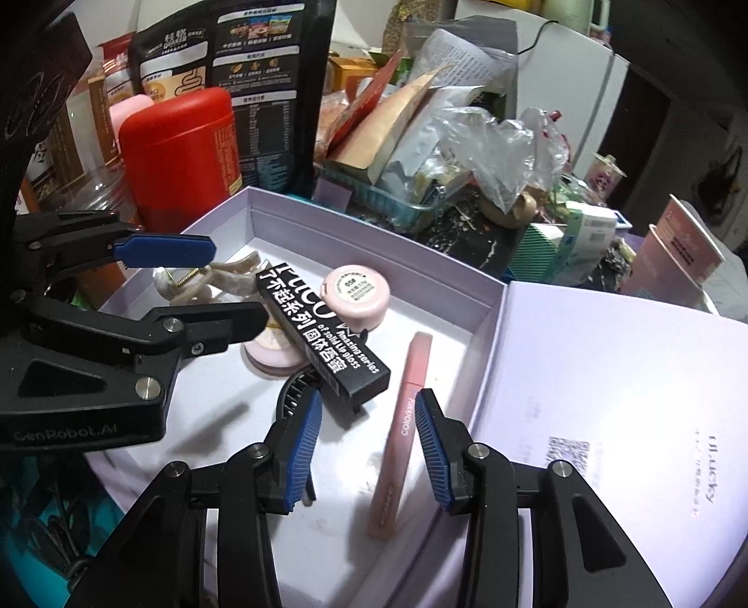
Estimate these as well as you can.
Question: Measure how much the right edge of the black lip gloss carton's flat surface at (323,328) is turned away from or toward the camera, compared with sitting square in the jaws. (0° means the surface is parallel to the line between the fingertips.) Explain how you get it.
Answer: Normal (right, down, forward): x=0.07, y=-0.75, z=-0.66
Line between the fingertips: x=1.00, y=0.00, z=0.02
Result: 3 degrees away

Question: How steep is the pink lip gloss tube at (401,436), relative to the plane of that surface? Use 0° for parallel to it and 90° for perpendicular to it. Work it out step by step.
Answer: Ends: upper (421,331); lower (375,537)
Axis, lower to upper (right, down, forward): x=0.24, y=-0.75, z=0.62
Other normal: x=0.07, y=-0.75, z=-0.66
Result: 10 degrees

